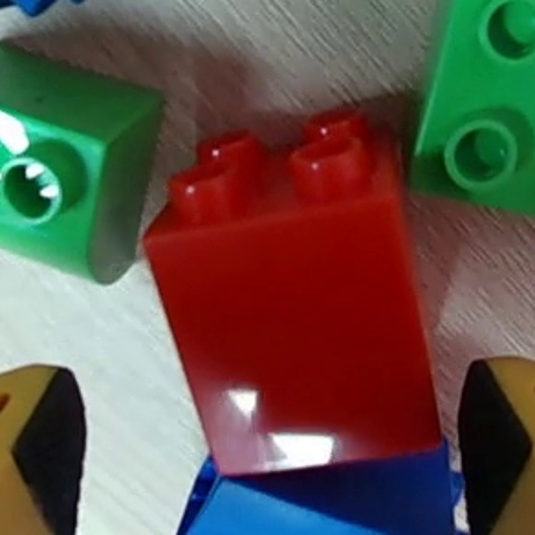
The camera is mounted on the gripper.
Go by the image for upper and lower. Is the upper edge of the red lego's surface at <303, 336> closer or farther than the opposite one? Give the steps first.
Normal (right, down, forward): [-0.12, 0.42, -0.90]
Result: closer
